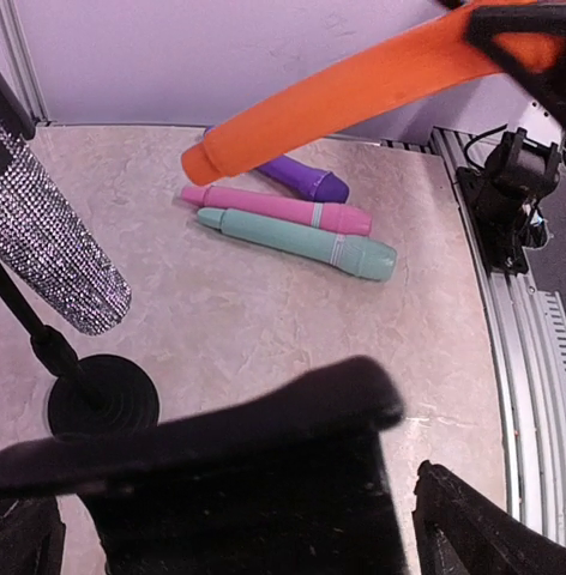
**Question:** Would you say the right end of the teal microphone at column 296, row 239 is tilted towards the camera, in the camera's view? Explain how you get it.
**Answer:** Ends: right column 394, row 267; left column 197, row 213
Axis, left to right (right, down, forward): (0.95, 0.28, -0.15)
Result: Yes.

